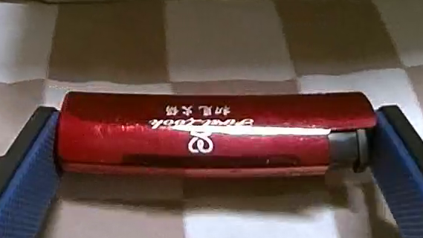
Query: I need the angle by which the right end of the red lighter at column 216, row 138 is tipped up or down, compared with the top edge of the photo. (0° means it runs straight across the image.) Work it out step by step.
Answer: Ends: right column 376, row 130; left column 56, row 133
Result: 0°
